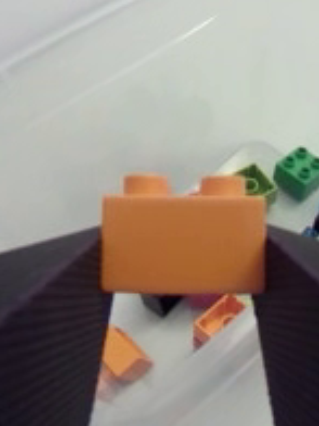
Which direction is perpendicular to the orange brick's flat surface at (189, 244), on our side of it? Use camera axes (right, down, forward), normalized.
[-0.04, 0.03, -1.00]
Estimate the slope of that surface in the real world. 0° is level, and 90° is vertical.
36°
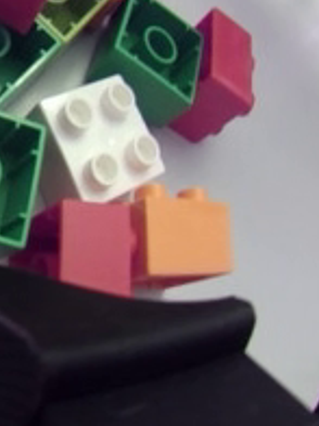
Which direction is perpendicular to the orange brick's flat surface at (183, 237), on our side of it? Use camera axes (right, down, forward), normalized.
[0.61, -0.24, -0.75]
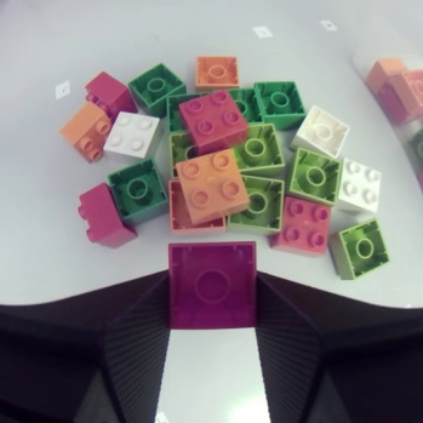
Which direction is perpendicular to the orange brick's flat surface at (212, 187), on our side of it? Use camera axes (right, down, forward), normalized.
[-0.03, -0.27, -0.96]
